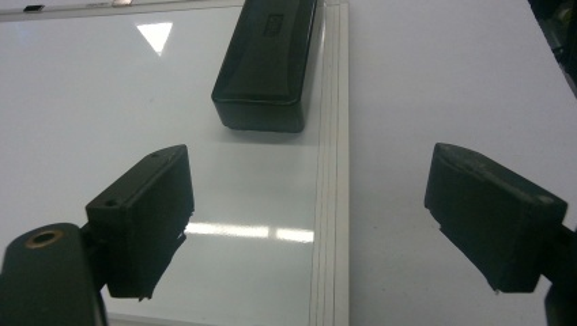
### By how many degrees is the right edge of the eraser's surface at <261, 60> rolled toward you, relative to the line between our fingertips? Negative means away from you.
7

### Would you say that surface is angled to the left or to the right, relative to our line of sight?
left

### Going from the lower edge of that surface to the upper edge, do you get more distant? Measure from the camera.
yes

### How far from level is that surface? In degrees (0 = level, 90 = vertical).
1°

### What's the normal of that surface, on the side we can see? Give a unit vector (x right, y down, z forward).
[-0.11, -0.47, -0.88]

